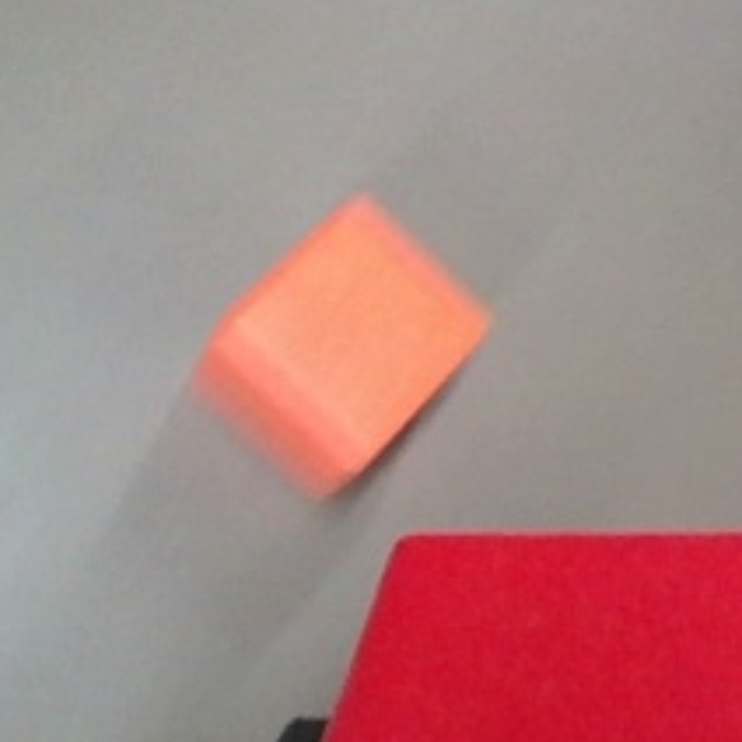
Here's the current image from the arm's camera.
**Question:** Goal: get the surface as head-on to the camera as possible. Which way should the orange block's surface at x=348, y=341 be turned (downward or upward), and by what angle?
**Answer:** turn it down by 14 degrees

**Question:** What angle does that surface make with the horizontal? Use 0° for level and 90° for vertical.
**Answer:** 1 degree

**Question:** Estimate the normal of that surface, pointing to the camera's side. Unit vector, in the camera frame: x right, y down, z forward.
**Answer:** [0.22, -0.21, -0.95]

